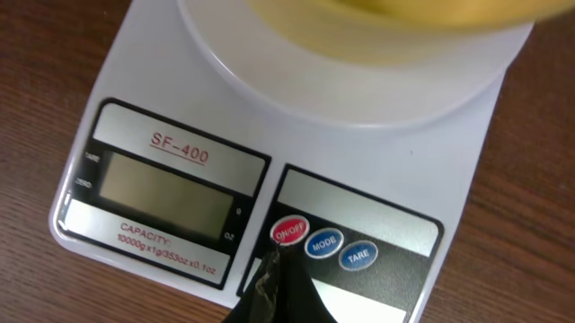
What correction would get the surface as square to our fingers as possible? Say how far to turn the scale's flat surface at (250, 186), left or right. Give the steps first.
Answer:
Normal (right, down, forward): x=0.02, y=0.01, z=-1.00
Fingers: x=0.00, y=-0.44, z=0.90
Result: Turn it left by 2°
